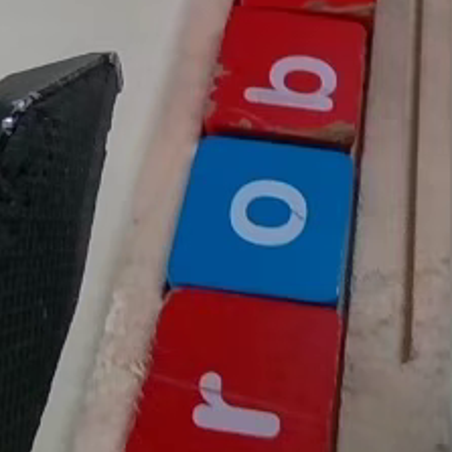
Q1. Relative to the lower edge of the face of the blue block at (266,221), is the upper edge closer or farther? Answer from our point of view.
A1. Farther.

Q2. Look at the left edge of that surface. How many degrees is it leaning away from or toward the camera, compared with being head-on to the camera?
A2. 0°.

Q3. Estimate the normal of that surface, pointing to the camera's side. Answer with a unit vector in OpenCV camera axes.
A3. [-0.05, -0.46, -0.89]

